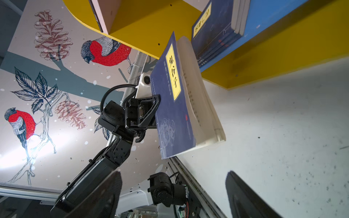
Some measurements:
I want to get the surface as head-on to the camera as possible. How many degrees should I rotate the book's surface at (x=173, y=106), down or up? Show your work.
Normal (right, down, forward): [-0.89, 0.00, -0.46]
Result: Turn it 1 deg down.
